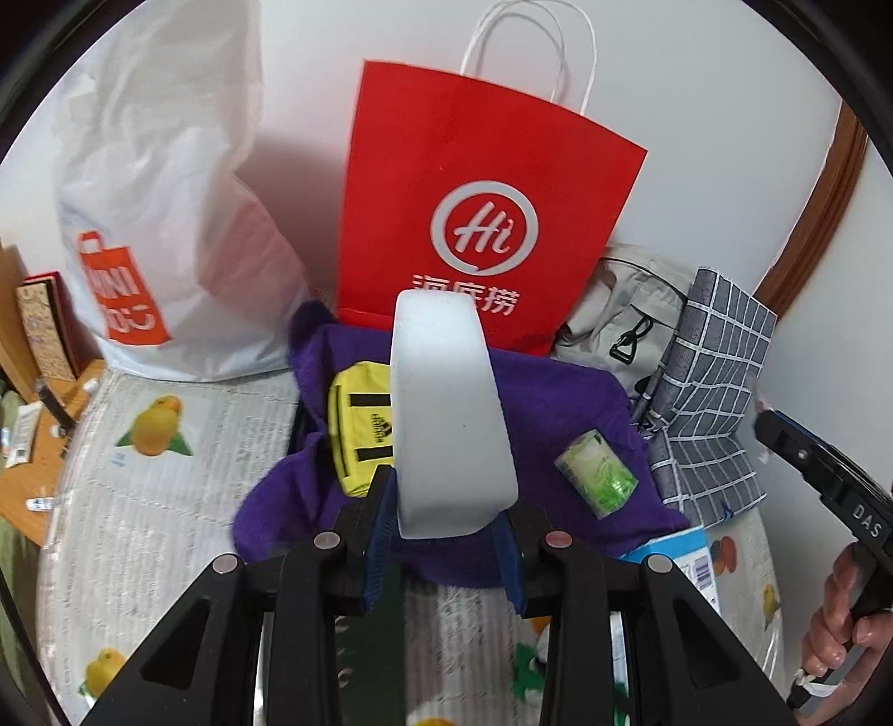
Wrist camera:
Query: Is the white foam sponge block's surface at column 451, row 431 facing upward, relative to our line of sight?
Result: yep
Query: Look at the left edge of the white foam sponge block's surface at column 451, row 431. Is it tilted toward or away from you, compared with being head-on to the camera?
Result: toward me
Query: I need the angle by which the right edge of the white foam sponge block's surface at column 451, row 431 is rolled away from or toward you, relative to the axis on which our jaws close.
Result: 6° away from me
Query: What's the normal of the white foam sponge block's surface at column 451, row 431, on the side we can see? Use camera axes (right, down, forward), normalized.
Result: x=0.14, y=-0.61, z=-0.78
